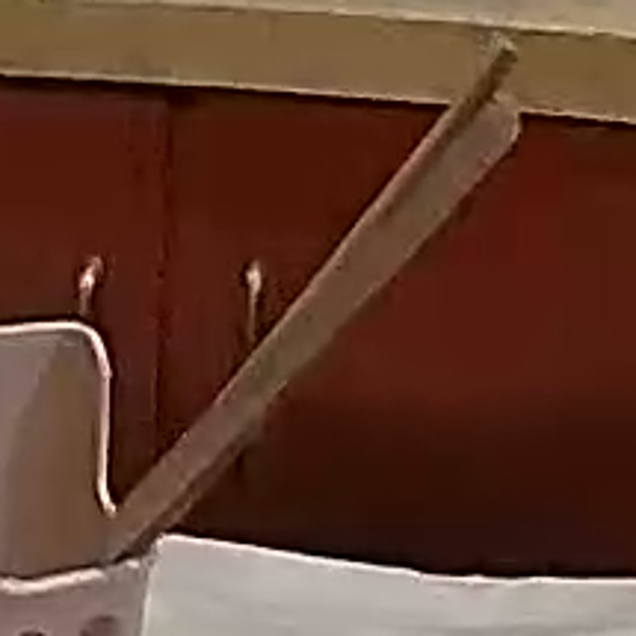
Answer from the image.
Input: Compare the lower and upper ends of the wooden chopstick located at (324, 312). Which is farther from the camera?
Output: the lower end
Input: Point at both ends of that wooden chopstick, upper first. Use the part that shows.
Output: (529, 62) and (109, 556)
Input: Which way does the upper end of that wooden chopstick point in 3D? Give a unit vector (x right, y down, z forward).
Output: x=0.64, y=-0.72, z=-0.28
